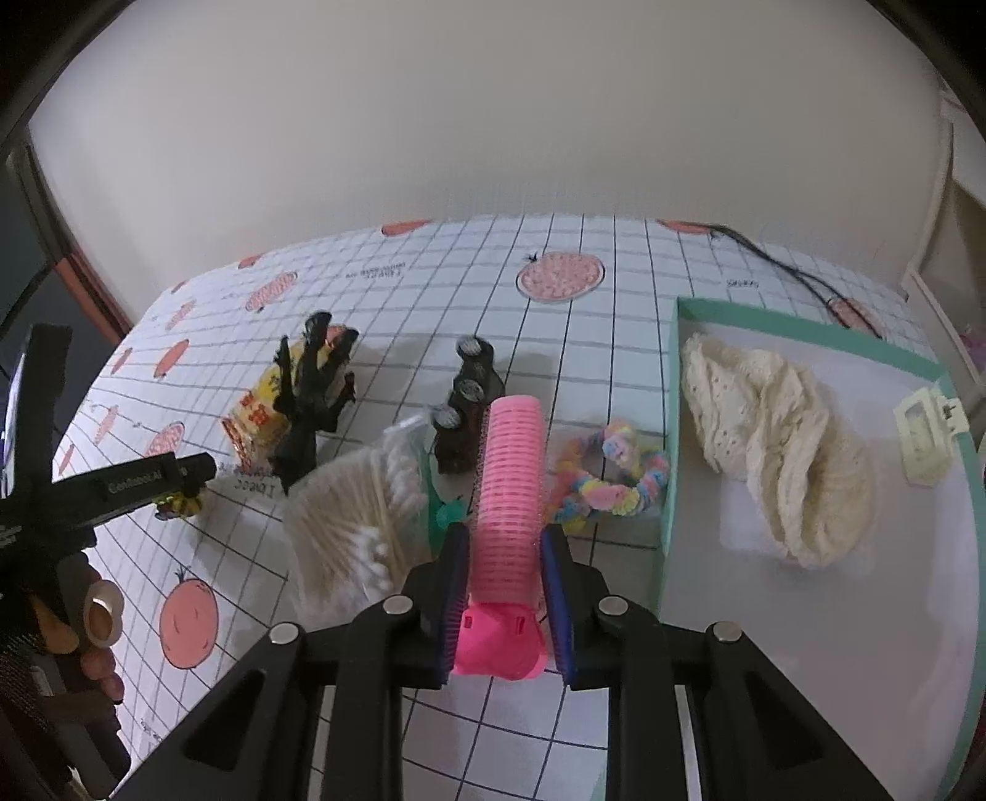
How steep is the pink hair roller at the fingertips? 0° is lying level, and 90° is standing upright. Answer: 4 deg.
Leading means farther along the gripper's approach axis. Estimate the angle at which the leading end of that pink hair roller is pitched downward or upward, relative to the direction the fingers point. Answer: 47 deg upward.
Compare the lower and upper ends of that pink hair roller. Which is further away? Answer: The upper end.
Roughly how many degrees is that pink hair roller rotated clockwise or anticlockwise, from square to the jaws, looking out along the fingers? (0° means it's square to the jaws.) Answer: 6 deg clockwise.
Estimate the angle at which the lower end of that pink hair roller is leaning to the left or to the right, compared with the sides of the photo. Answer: 4 deg to the left.
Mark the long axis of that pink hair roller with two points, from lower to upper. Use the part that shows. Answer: column 496, row 678 and column 518, row 395
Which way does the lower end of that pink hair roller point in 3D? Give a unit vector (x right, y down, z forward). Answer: [-0.09, 0.83, -0.55]
